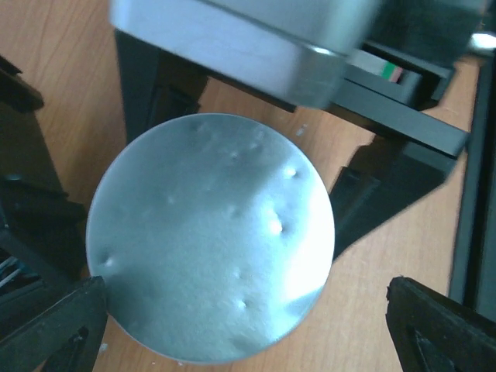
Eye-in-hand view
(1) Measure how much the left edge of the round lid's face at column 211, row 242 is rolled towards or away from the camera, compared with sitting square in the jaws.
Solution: 0 degrees
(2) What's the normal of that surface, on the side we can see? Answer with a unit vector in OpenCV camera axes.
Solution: [0.01, -0.22, -0.98]
